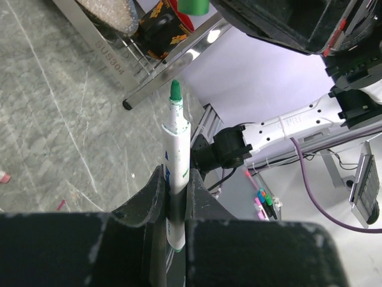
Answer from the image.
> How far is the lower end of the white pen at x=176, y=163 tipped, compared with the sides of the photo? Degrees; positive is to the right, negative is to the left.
0
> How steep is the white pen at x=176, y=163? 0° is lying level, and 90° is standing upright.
37 degrees.
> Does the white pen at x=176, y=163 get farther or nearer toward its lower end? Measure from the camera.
Farther.
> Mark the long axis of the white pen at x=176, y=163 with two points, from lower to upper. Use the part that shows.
x=176, y=251 and x=177, y=80
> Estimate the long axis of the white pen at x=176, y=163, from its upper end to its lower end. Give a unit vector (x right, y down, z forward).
(-0.03, 0.86, 0.50)
